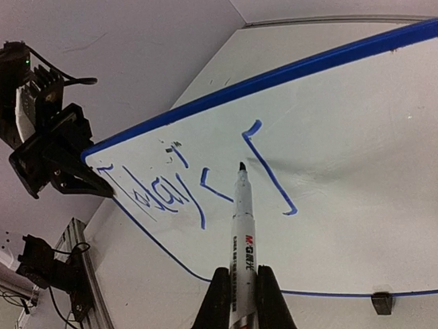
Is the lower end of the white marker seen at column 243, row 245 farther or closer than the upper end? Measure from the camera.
closer
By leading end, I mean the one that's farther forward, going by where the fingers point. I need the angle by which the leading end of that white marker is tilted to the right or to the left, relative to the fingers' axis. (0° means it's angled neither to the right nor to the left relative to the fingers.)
0°
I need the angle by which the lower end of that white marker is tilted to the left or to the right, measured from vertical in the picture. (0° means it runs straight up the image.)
left by 1°
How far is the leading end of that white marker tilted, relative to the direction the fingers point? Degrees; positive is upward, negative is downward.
2
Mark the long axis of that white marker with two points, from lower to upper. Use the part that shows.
column 242, row 328 and column 244, row 162
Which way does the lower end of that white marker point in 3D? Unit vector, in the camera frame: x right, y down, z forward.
[-0.08, 0.55, -0.83]
